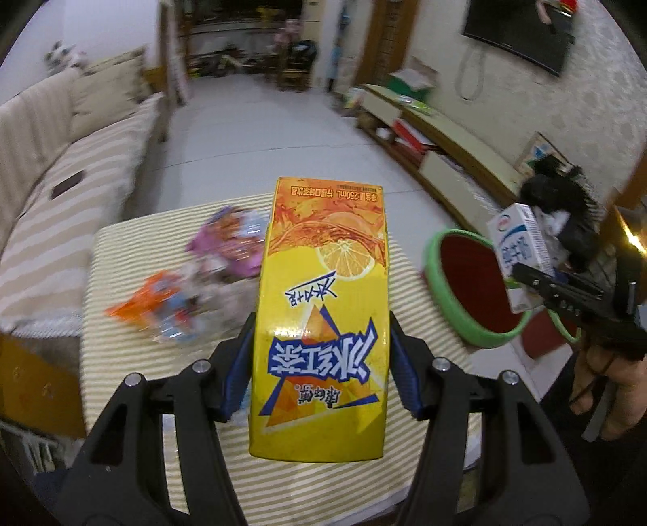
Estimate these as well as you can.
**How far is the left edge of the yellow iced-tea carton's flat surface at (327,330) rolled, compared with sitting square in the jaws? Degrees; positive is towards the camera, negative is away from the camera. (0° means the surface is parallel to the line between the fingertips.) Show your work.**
Normal (right, down, forward): (0.06, -0.38, -0.92)
Line between the fingertips: (1.00, 0.01, 0.02)
Result: 2

